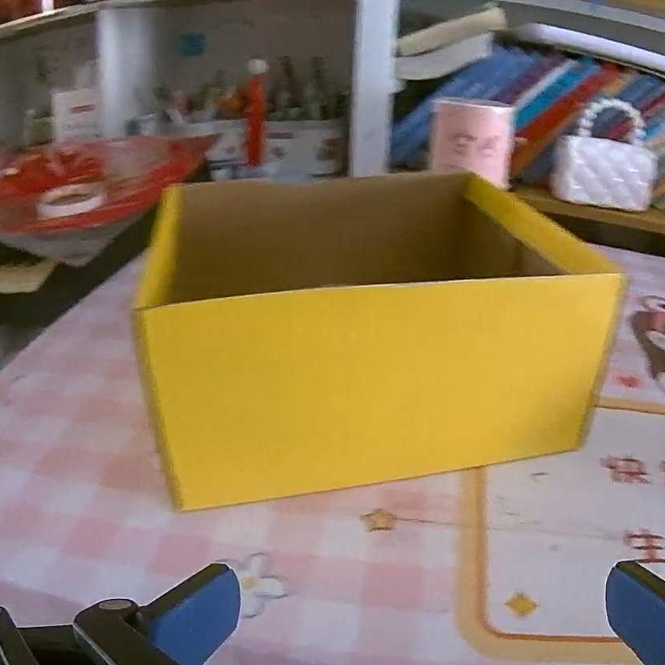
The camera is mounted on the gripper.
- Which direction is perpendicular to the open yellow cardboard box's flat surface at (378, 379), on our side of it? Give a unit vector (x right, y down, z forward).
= (0.17, 0.48, -0.86)
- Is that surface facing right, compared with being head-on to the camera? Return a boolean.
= true
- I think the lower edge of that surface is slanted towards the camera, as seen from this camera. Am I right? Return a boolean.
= false
